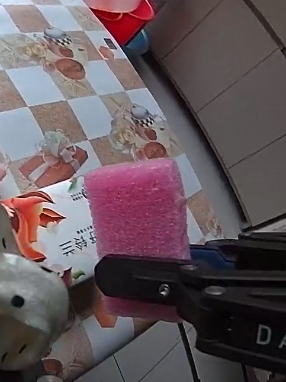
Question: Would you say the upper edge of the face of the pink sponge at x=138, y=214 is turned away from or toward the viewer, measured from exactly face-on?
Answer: Toward the viewer.

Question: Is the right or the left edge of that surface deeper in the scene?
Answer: The left edge.

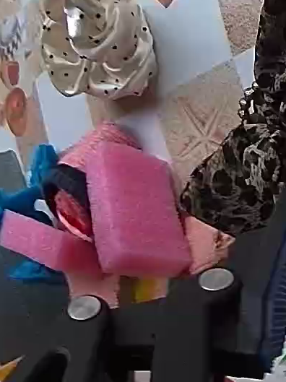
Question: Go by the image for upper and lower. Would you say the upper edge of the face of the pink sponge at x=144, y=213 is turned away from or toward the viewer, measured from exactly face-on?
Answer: Away from the viewer.

